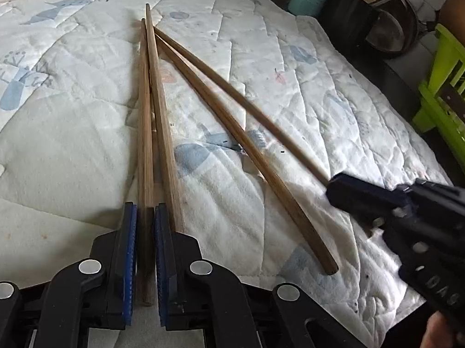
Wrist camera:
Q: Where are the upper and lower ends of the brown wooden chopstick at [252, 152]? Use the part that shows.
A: [156, 38] and [335, 273]
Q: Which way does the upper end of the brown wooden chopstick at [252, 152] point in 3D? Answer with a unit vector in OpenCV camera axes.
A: [-0.56, -0.78, 0.27]
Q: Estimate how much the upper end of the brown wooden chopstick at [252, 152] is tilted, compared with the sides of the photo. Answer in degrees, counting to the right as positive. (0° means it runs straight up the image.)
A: -37
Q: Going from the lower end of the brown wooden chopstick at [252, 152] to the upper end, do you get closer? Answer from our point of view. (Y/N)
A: N
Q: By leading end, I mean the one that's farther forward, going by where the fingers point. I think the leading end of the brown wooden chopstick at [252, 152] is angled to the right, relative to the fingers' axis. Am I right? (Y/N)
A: N
